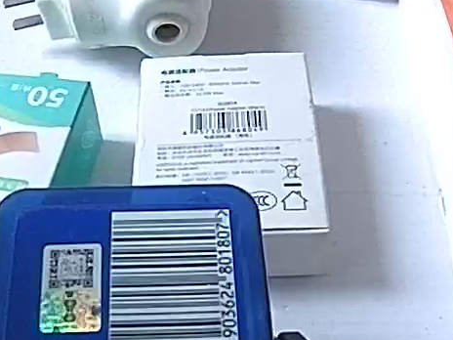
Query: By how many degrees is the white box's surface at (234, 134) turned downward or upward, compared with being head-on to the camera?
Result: 41° up
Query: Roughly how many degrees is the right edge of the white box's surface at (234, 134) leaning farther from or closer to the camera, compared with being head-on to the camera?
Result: 2° closer
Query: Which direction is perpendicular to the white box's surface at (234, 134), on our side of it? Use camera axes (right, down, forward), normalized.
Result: (-0.03, -0.62, -0.78)
